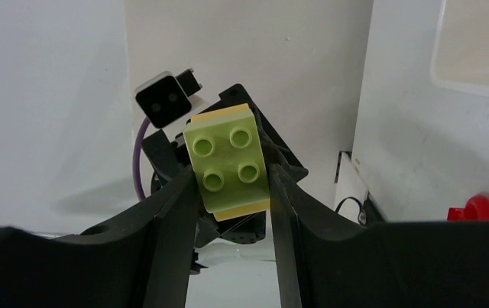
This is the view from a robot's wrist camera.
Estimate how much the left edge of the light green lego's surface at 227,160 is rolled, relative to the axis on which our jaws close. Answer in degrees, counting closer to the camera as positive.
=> 1
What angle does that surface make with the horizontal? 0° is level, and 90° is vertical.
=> 86 degrees
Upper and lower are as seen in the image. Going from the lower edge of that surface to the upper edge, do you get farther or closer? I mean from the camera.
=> closer
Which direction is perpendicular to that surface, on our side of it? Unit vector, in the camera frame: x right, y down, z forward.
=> [0.01, 0.24, -0.97]
